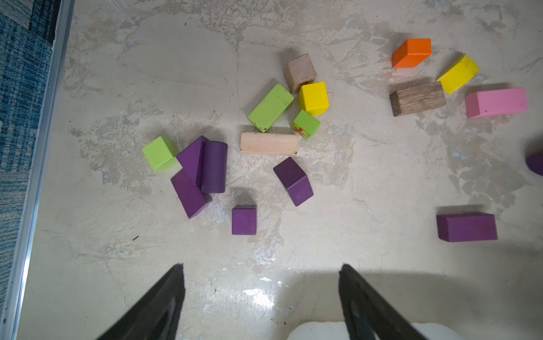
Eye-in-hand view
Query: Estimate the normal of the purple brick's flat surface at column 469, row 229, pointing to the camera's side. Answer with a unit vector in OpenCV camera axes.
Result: x=0.02, y=-0.03, z=-1.00
